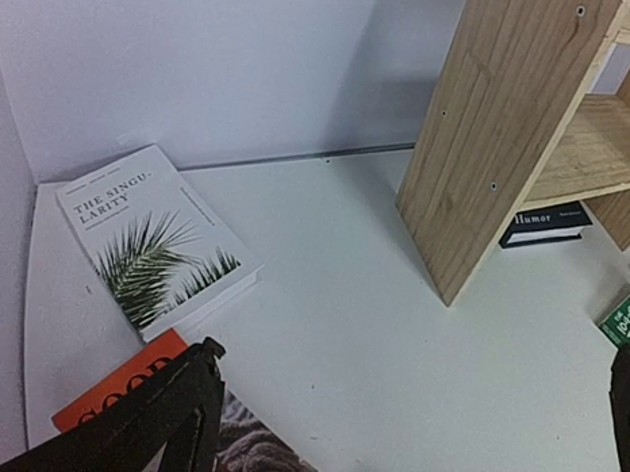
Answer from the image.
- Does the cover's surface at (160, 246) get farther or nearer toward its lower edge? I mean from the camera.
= Nearer
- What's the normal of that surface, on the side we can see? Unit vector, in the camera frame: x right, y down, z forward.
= x=0.11, y=-0.60, z=-0.79
